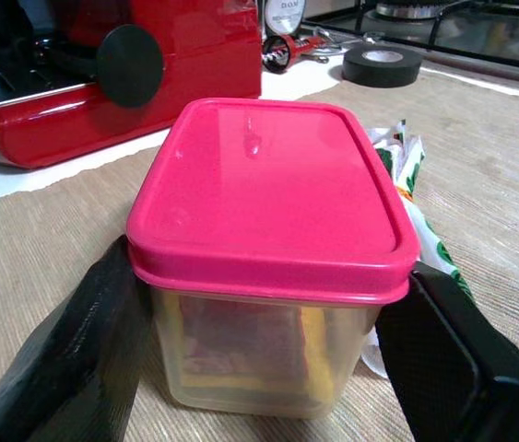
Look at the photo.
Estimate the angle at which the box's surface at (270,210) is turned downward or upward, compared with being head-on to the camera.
58 degrees upward
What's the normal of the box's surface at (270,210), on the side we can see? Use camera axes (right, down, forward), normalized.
(0.06, -0.83, -0.56)
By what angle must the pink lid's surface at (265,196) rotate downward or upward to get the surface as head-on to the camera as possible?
Turn it 60 degrees downward
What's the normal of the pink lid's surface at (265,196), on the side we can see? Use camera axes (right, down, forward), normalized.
(0.06, -0.82, -0.56)
